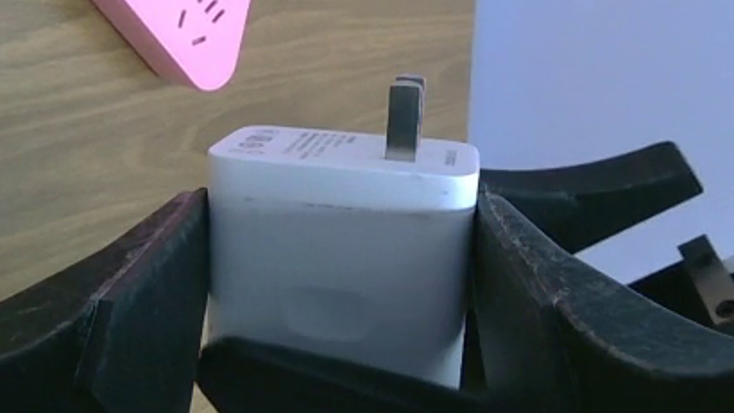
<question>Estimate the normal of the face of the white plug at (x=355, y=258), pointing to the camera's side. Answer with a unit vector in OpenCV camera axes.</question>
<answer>(-0.12, 0.34, -0.93)</answer>
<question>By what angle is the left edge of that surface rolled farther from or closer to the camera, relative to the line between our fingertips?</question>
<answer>Farther by 7 degrees</answer>
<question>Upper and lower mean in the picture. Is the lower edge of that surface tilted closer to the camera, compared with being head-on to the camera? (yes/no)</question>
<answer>No</answer>
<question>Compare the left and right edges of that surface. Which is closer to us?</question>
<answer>Right</answer>
